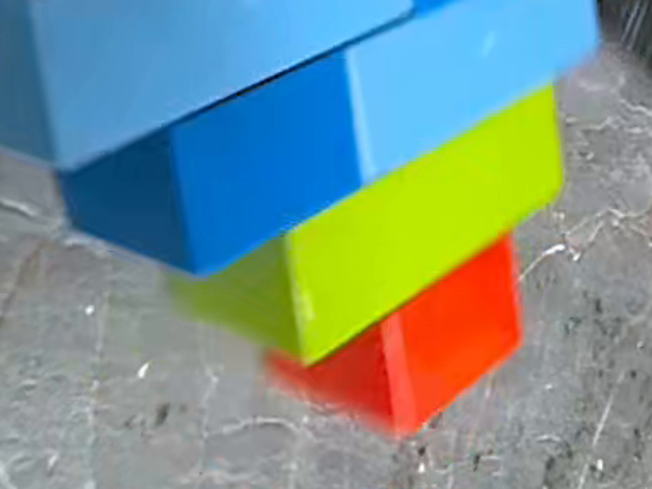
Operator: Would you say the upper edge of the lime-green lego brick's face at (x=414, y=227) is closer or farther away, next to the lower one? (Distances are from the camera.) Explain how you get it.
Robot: Normal (right, down, forward): [0.70, 0.29, -0.65]
Result: closer
